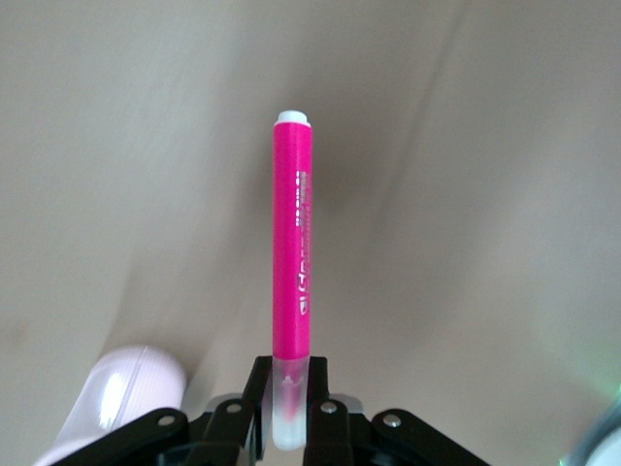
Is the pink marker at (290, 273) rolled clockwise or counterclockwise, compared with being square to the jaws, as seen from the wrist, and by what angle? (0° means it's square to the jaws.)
1 degree clockwise.
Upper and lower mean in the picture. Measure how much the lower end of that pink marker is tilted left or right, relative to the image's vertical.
0 degrees.
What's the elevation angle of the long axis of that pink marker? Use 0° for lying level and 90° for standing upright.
16 degrees.
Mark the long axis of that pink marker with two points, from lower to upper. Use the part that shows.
(290, 449) and (290, 111)
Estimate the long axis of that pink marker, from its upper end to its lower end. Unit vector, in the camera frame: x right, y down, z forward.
[-0.01, 1.00, 0.06]
